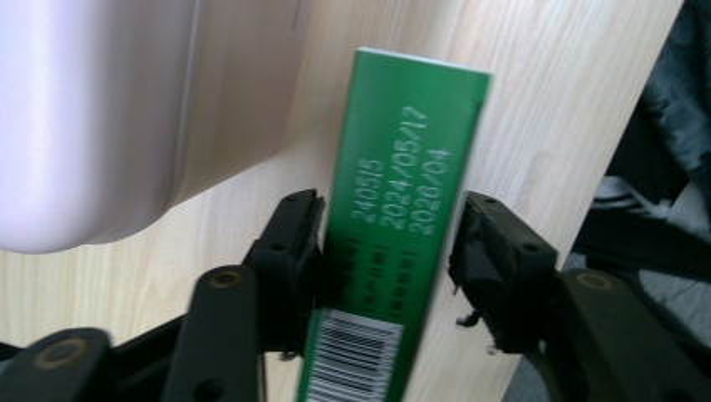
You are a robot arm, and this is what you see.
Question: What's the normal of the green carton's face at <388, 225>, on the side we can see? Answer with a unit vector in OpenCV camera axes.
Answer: [-0.10, 0.24, -0.97]

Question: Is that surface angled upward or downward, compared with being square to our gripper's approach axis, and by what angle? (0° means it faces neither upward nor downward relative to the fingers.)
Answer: 4 deg up

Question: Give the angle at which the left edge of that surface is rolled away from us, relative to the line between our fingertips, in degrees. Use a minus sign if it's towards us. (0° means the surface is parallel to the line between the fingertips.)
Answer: 6

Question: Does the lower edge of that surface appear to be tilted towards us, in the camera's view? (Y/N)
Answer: N

